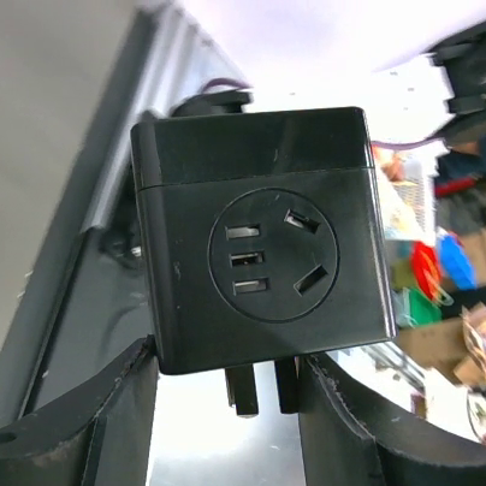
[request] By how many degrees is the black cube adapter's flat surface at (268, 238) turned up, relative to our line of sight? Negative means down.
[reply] 8
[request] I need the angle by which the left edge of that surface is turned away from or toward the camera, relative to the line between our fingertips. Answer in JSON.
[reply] {"direction": "toward", "degrees": 9}
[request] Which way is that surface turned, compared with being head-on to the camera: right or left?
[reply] right
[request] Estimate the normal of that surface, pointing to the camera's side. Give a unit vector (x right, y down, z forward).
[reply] [0.18, -0.12, -0.98]
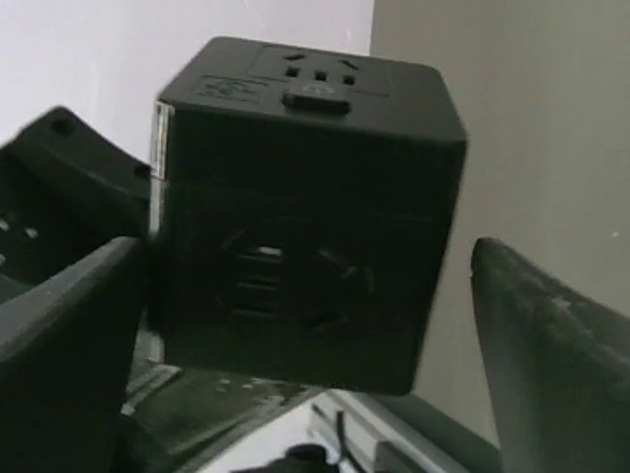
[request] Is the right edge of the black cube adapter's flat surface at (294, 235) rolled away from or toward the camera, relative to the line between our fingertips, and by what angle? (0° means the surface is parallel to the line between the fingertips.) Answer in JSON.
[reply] {"direction": "toward", "degrees": 4}
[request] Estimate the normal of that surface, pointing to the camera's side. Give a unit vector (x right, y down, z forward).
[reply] [-0.07, 0.45, -0.89]
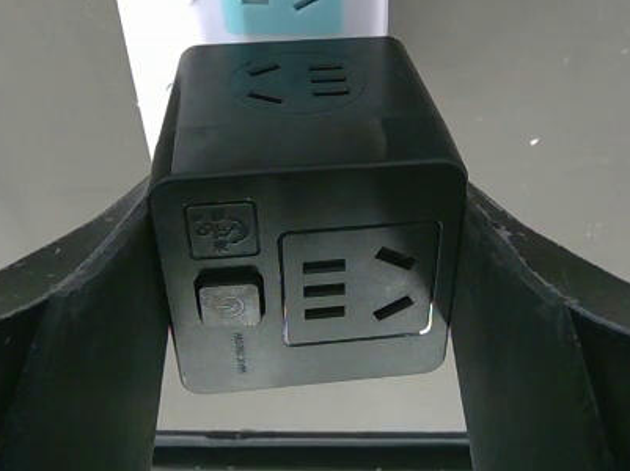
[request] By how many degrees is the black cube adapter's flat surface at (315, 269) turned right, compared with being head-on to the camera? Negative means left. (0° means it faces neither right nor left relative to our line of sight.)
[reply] 6
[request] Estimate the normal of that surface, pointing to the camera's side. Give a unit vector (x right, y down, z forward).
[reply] [0.08, 0.64, -0.77]
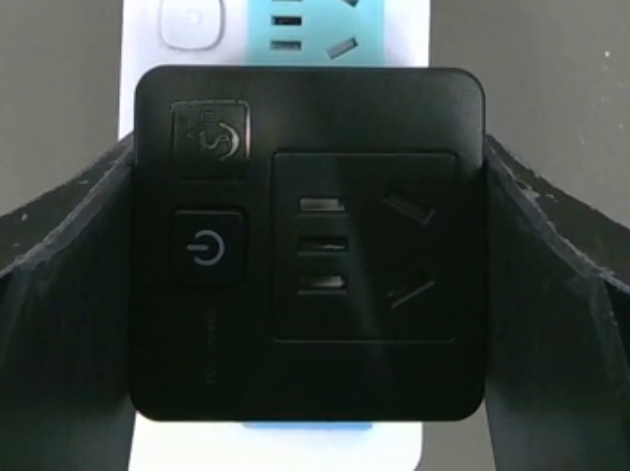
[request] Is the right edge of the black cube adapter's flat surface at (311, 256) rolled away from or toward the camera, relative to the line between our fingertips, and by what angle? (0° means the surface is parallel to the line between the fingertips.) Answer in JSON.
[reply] {"direction": "none", "degrees": 0}
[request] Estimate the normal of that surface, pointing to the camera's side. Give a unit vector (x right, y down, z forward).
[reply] [-0.01, 0.16, -0.99]
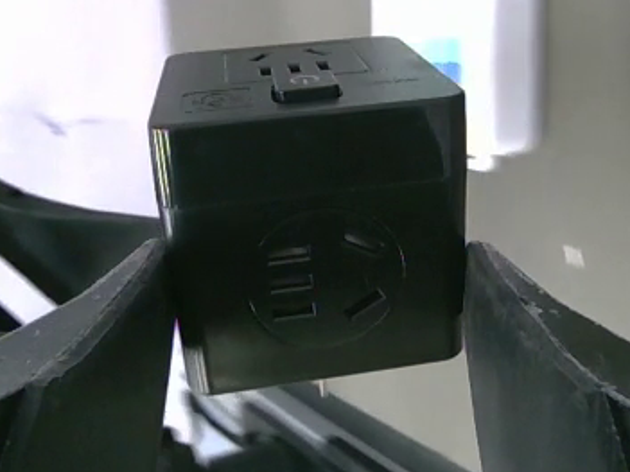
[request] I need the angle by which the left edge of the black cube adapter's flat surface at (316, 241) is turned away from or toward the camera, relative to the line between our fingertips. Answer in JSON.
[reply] {"direction": "toward", "degrees": 8}
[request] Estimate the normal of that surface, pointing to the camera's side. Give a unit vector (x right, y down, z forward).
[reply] [0.12, 0.37, -0.92]
